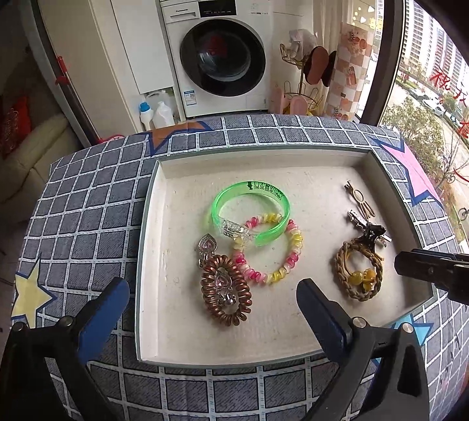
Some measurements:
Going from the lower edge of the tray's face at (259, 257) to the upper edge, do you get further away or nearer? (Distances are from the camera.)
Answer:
further away
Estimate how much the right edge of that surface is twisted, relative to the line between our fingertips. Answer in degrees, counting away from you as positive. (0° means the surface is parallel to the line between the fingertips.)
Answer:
-8
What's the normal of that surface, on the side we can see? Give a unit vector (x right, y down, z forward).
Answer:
[-0.02, -0.55, -0.84]
